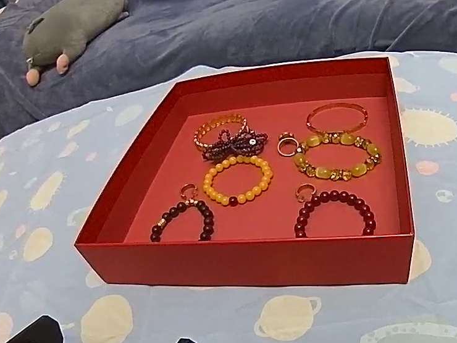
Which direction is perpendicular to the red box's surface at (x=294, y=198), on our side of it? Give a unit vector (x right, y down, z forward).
x=-0.30, y=-0.75, z=-0.60
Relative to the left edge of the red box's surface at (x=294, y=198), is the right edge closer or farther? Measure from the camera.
closer
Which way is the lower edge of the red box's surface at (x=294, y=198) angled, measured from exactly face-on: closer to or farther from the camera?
closer
